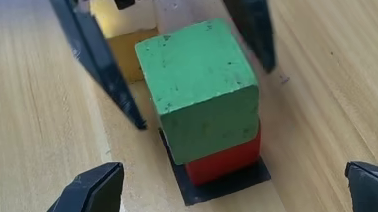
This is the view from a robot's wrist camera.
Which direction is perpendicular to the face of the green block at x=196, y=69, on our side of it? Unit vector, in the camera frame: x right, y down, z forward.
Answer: (-0.11, -0.58, -0.81)
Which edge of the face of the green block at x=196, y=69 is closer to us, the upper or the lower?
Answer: The lower edge.
